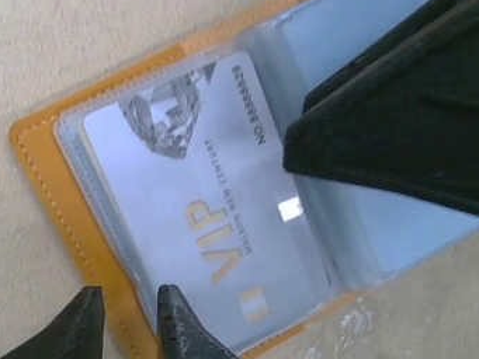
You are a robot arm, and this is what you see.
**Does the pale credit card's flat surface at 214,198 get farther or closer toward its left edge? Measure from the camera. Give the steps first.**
Normal (right, down, forward): x=0.33, y=0.07, z=-0.94
Result: closer

